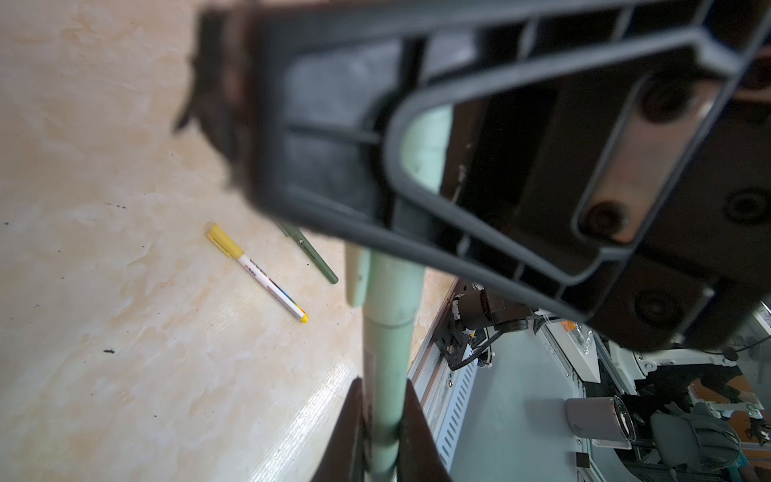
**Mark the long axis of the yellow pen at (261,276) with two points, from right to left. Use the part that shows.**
(308,320) and (209,228)

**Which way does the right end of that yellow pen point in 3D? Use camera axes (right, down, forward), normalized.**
(0.66, 0.70, 0.27)

